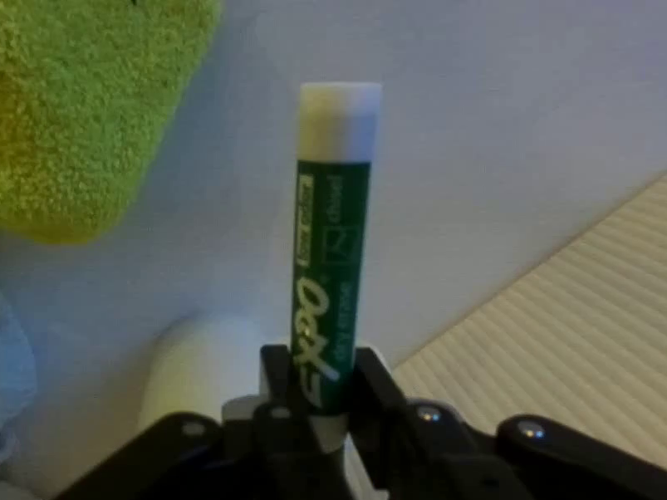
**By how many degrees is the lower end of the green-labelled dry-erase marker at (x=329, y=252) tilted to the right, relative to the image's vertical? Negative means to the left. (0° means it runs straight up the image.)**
-4

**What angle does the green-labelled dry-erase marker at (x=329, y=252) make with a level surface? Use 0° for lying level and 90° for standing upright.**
0 deg

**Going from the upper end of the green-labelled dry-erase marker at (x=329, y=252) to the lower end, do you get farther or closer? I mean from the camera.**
farther

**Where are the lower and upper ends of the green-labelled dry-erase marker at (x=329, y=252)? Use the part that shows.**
(x=317, y=413) and (x=341, y=82)

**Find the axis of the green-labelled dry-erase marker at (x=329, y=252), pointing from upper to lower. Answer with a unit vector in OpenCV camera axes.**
[-0.06, 0.92, 0.38]

